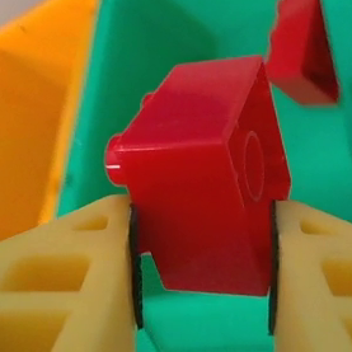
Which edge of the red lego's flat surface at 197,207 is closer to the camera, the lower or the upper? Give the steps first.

Normal (right, down, forward): (-0.26, 0.60, -0.76)
Result: the upper edge

